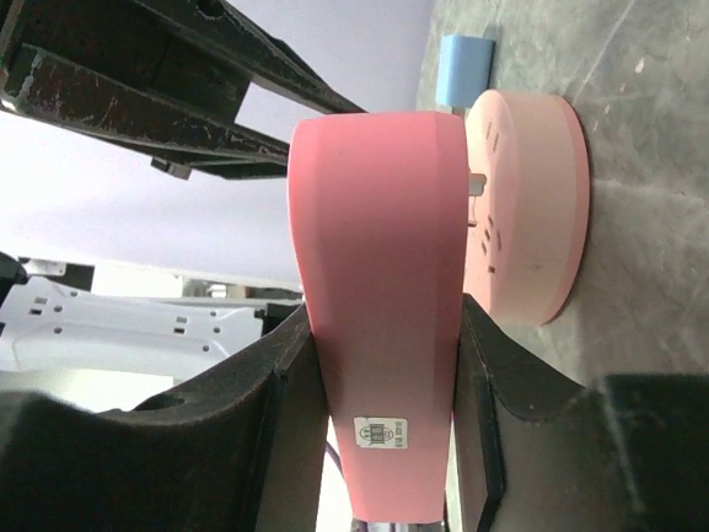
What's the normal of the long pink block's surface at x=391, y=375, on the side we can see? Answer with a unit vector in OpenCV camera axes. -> x=-0.08, y=0.69, z=-0.72
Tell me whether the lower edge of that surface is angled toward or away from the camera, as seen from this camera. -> away from the camera
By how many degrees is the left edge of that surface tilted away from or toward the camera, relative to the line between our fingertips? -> 1 degree toward the camera
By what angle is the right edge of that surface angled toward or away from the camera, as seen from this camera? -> 2 degrees toward the camera
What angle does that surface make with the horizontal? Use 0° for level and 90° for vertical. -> 85 degrees
